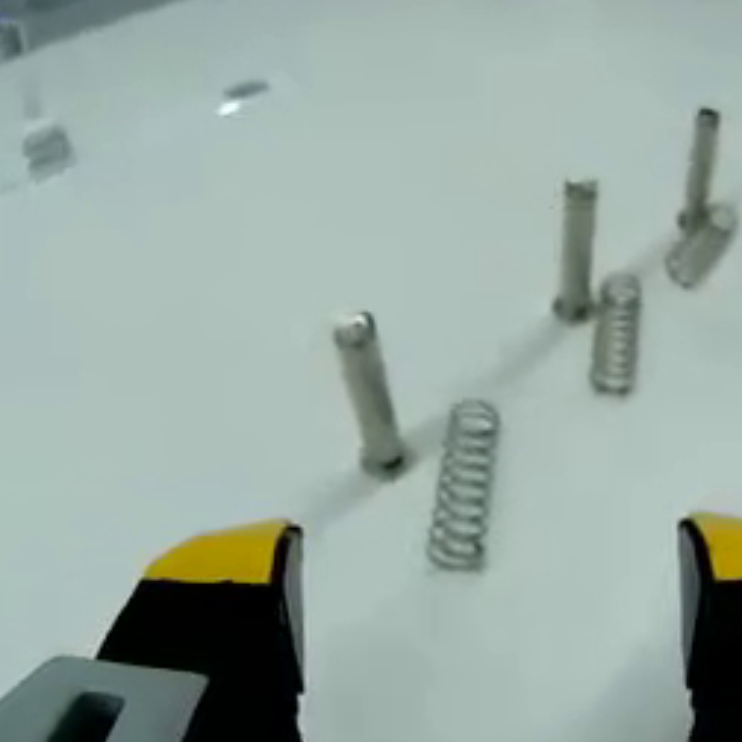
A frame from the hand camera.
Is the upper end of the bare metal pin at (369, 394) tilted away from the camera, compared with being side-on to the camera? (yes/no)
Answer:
no
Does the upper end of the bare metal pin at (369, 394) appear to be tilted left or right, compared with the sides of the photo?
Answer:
left
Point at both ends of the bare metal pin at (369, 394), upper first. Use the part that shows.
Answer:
(352, 314) and (388, 474)
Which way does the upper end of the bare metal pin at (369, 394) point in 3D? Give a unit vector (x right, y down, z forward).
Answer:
x=-0.14, y=-0.70, z=-0.70
